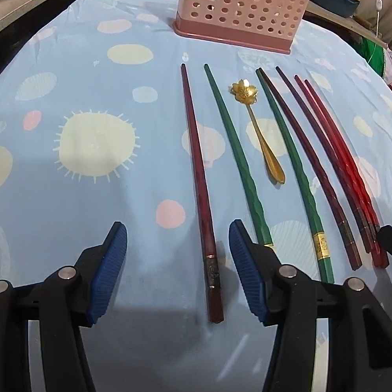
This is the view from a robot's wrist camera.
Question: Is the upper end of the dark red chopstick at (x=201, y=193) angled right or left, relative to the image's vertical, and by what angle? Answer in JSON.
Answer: {"direction": "left", "degrees": 8}

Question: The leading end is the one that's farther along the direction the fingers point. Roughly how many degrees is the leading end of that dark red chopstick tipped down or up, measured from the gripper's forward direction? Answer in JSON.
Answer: {"direction": "up", "degrees": 39}

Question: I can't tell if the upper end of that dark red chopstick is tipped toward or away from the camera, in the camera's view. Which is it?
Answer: away

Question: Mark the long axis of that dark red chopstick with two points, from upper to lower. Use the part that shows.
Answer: (x=182, y=64) and (x=217, y=323)

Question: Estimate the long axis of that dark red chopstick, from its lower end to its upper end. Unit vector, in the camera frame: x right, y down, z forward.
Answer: x=-0.11, y=-0.88, z=0.45

